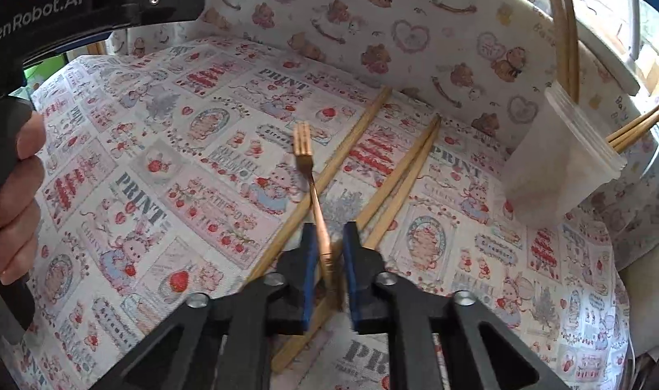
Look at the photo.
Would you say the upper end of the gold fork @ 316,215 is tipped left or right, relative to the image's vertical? left
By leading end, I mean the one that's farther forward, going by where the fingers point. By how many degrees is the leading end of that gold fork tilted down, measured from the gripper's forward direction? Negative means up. -32
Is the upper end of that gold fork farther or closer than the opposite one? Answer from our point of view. farther
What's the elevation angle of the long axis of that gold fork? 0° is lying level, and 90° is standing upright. 5 deg
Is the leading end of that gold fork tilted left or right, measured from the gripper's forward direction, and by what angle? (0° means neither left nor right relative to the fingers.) 14 deg left
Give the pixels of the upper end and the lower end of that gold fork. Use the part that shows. 298,122 and 337,306
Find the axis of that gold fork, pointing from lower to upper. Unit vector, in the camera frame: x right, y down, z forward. [-0.20, -0.79, 0.58]
